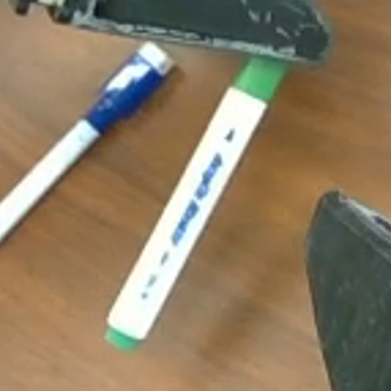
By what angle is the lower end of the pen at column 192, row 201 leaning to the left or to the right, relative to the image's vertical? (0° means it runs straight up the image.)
to the left by 27°
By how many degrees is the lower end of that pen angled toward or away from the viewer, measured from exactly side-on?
away from the viewer by 4°
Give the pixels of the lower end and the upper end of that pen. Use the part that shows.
column 118, row 346 and column 267, row 56
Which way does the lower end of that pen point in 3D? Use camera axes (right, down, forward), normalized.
x=-0.46, y=0.89, z=0.07
